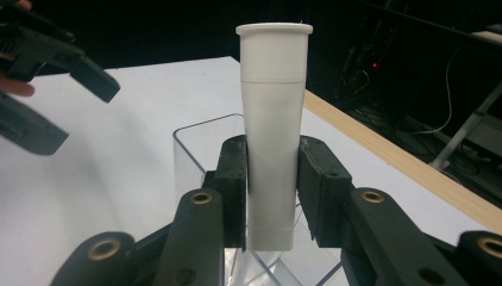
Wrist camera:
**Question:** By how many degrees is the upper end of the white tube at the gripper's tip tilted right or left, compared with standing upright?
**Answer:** Left by 14 degrees.

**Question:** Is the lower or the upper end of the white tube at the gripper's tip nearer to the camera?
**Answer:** The upper end.

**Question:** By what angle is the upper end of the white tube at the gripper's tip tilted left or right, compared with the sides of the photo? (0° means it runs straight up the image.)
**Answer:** Right by 1 degree.

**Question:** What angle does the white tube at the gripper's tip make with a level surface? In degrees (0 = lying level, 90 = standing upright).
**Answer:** 69 degrees.

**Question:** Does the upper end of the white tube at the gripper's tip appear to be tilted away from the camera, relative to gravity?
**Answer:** Yes.

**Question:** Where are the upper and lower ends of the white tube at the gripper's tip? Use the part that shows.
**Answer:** (x=274, y=23) and (x=272, y=251)

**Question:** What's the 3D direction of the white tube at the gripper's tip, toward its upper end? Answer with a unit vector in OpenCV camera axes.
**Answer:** [-0.02, -0.95, -0.32]

